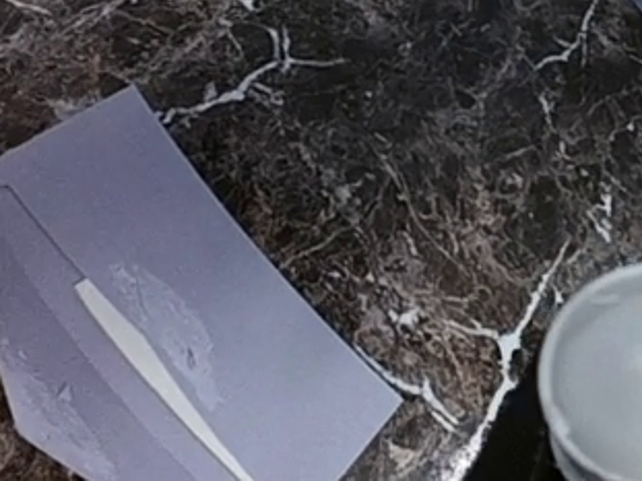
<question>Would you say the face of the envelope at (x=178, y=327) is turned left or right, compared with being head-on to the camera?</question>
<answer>right</answer>
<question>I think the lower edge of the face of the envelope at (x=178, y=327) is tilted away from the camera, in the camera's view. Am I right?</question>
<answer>no</answer>
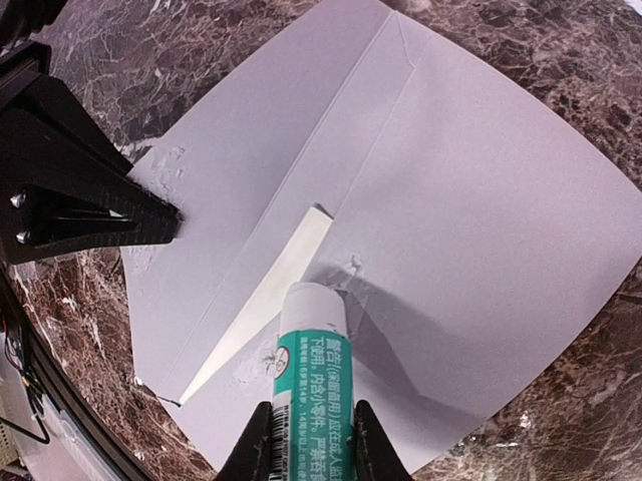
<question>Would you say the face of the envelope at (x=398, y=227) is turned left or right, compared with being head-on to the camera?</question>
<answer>left</answer>
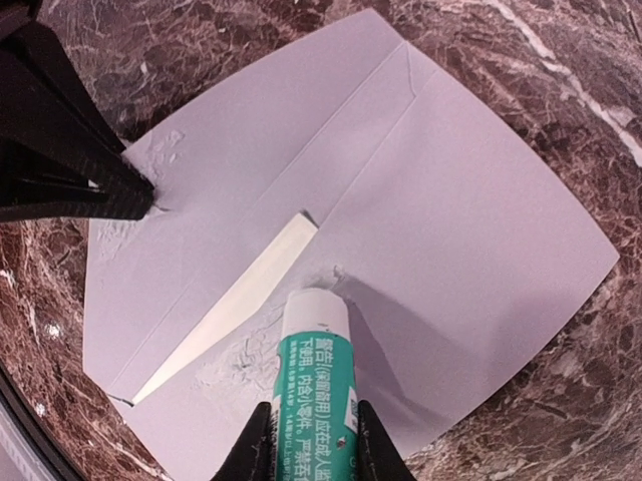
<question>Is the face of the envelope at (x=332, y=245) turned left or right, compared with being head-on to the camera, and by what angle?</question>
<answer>left by 11°</answer>
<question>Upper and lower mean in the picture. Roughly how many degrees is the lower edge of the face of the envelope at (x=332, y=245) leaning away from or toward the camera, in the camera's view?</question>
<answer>away by 2°</answer>
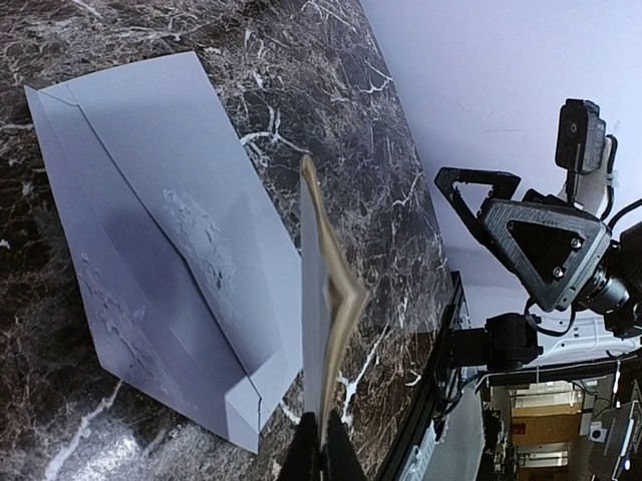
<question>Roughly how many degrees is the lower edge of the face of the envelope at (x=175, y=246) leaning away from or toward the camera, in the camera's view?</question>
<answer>toward by 11°</answer>
